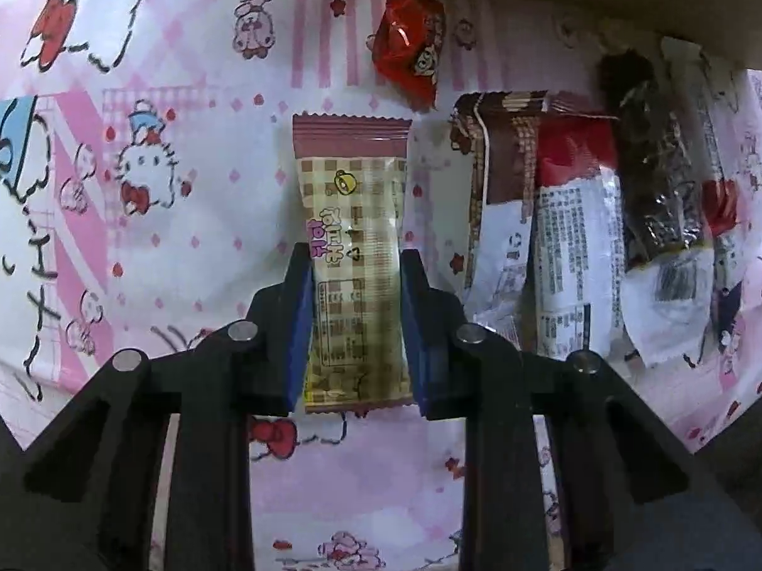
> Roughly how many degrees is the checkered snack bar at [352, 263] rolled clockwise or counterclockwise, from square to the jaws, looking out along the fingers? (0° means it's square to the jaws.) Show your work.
Ends: upper [352, 113]; lower [353, 410]
Axis, lower to upper (right, down, forward): (0.00, -0.98, -0.20)
Fingers: (-0.07, -0.55, 0.83)
Result: counterclockwise by 1 deg
